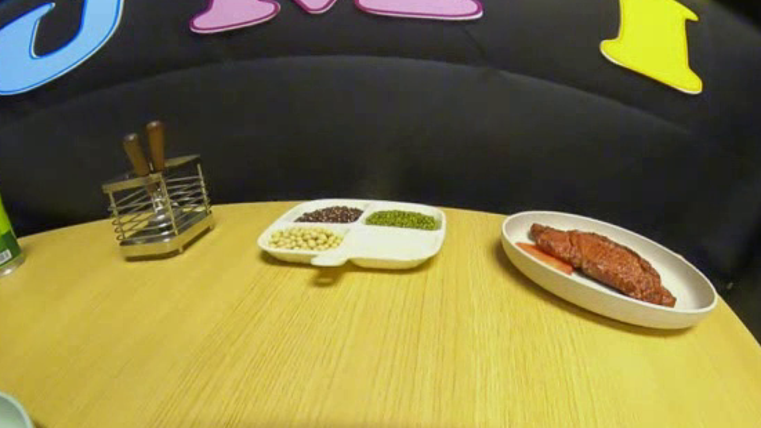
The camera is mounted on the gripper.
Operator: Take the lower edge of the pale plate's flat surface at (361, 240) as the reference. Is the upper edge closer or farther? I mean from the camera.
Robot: Farther.
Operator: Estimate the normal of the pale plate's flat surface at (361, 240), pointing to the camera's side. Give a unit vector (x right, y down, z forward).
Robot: x=0.02, y=-0.94, z=-0.35
